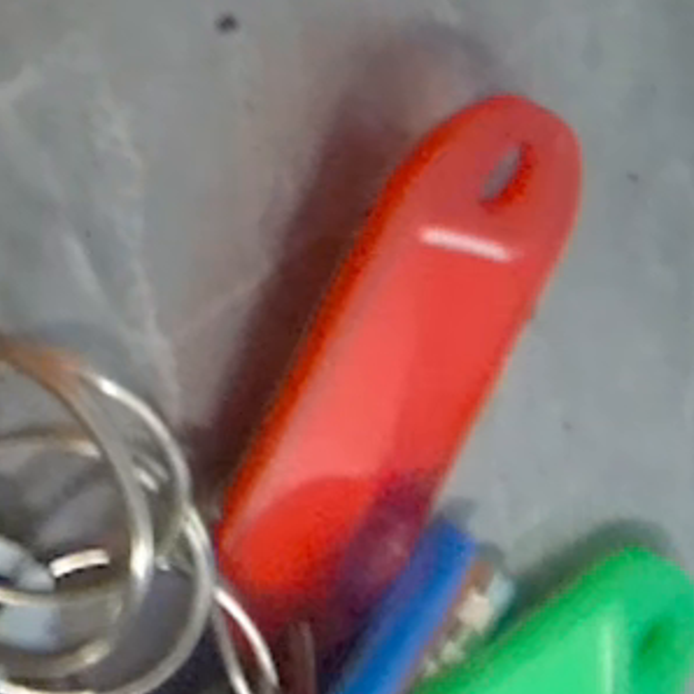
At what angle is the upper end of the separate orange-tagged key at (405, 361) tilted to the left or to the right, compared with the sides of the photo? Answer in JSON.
{"direction": "right", "degrees": 28}
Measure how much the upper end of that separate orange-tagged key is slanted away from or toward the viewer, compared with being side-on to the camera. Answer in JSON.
{"direction": "toward", "degrees": 9}
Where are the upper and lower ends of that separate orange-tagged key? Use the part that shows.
(538, 106) and (268, 624)
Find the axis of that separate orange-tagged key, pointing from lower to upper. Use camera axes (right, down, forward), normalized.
x=0.51, y=-0.85, z=-0.16
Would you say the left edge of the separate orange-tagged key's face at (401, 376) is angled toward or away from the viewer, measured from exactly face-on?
Toward
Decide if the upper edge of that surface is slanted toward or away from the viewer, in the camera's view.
Toward
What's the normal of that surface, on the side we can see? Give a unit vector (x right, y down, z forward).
x=0.63, y=0.49, z=-0.61
